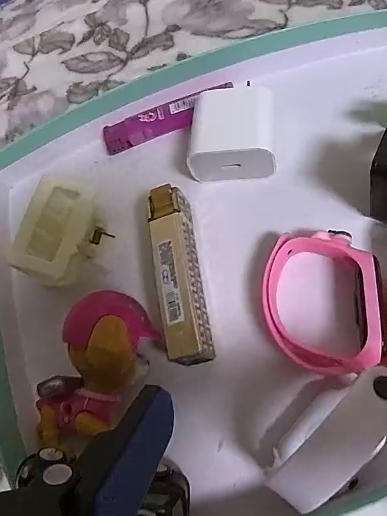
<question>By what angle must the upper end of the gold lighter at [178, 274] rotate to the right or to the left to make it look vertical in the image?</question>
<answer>turn it right by 9 degrees</answer>
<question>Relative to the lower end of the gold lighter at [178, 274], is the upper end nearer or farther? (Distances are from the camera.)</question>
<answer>farther</answer>
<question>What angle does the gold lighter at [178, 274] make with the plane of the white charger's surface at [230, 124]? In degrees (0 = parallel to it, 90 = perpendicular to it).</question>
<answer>1 degree</answer>
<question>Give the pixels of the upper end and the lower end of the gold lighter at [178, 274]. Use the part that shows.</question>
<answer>[165, 184] and [194, 364]</answer>
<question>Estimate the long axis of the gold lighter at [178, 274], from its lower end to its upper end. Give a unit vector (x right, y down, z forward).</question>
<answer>(-0.16, -0.90, 0.41)</answer>
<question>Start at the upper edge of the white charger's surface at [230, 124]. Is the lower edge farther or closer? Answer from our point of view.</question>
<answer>closer</answer>
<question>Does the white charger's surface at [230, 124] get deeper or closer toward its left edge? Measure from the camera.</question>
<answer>deeper</answer>
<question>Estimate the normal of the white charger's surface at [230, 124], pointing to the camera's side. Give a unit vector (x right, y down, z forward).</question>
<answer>(-0.25, -0.35, -0.90)</answer>
